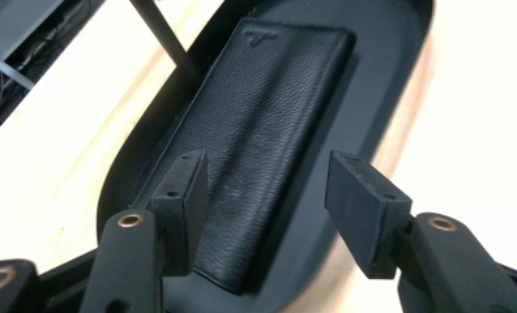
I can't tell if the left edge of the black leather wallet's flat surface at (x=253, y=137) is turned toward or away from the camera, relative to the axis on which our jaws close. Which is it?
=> Away
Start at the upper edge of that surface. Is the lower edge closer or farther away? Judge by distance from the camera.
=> Closer
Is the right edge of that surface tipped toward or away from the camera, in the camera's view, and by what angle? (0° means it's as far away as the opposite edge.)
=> Toward by 17 degrees
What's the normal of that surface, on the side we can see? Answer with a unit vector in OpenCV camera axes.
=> (-0.24, -0.42, -0.88)
